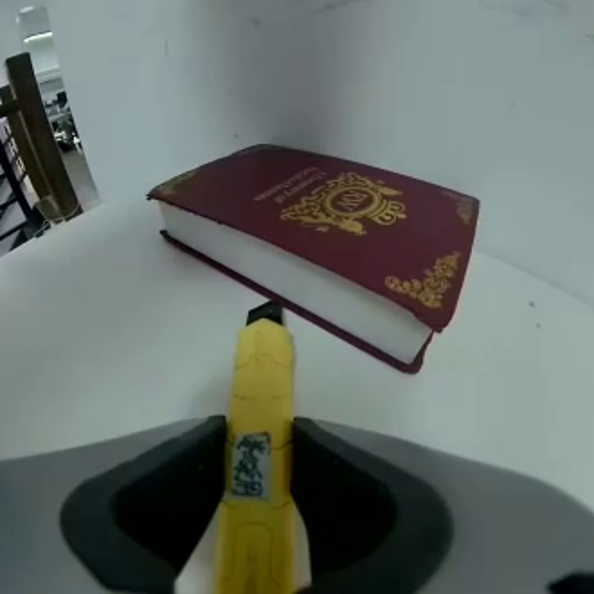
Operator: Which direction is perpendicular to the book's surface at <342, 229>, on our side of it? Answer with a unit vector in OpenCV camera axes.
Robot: (0.03, -0.69, -0.73)
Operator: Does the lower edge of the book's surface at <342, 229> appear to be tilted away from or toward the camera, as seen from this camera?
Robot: toward
